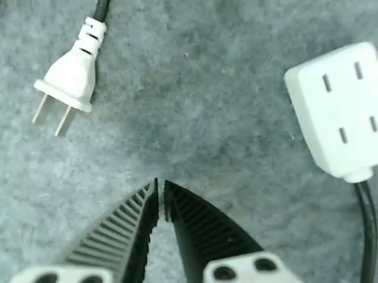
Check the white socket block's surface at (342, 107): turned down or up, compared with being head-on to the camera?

down

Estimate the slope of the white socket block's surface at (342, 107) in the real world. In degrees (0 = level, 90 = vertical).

2°

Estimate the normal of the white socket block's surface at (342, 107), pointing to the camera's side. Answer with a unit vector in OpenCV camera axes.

(-0.05, 0.24, -0.97)

